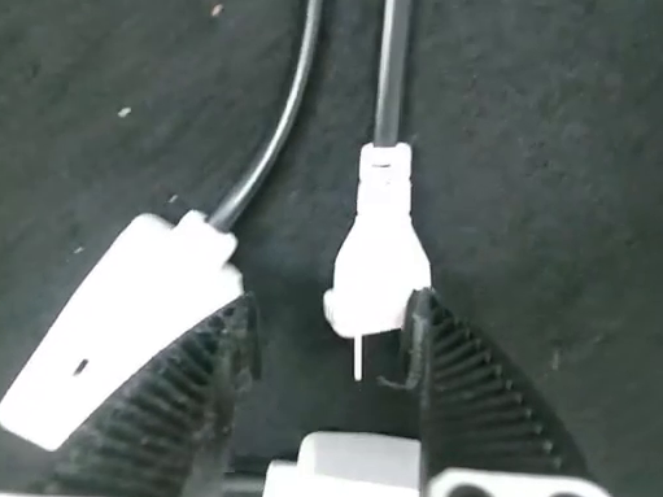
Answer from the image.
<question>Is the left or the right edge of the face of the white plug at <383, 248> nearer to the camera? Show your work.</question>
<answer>Normal (right, down, forward): (0.08, 0.33, -0.94)
Result: Left.</answer>
